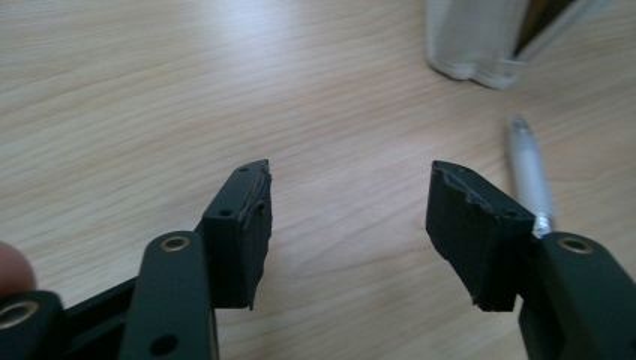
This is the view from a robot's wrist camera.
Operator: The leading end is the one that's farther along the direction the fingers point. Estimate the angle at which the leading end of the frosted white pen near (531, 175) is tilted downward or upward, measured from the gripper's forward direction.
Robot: Up by 41°.
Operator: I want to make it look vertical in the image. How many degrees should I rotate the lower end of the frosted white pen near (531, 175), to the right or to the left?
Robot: Turn it left by 16°.
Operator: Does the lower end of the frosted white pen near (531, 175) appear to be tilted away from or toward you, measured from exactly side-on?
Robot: Toward.
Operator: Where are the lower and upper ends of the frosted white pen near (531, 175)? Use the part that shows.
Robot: (548, 236) and (514, 116)
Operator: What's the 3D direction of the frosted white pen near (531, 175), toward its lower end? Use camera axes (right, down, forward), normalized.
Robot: [-0.10, 0.85, -0.52]
